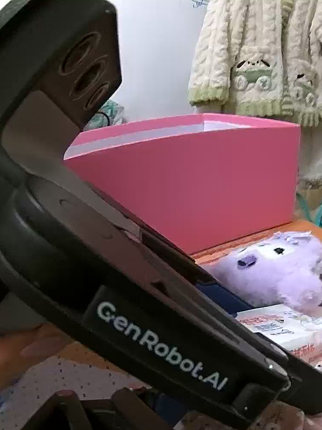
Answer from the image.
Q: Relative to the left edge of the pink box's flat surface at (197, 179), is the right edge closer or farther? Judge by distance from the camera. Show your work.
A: Normal (right, down, forward): (0.40, 0.28, -0.87)
Result: farther
